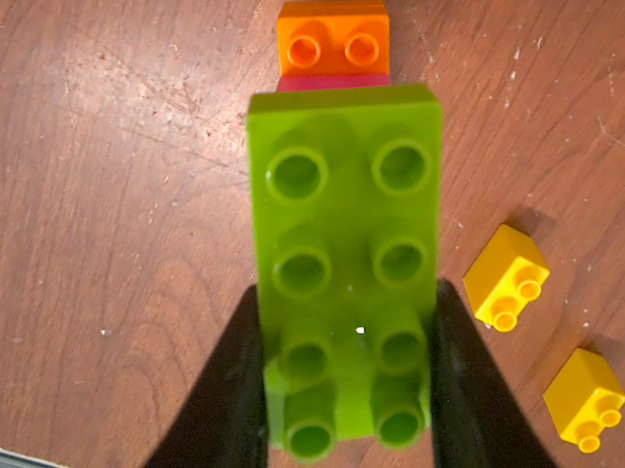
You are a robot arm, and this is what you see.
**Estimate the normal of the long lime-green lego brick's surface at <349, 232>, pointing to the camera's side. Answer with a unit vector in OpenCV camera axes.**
[-0.01, 0.53, -0.85]

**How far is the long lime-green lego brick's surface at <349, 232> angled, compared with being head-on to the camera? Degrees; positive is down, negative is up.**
32

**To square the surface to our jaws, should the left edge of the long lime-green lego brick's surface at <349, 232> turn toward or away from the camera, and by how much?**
turn it 5° away from the camera

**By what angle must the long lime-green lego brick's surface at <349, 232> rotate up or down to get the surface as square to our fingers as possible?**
turn it 15° down

